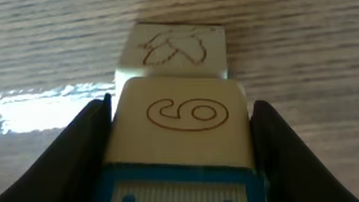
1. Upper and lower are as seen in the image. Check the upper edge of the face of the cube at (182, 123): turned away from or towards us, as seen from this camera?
away
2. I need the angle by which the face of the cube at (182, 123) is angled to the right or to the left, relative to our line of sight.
2 deg right
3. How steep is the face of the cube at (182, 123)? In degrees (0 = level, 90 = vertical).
86 deg
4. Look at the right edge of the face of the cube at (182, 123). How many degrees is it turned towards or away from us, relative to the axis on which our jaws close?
1 deg away
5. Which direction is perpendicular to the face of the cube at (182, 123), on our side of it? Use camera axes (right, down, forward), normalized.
(0.02, -0.77, -0.64)
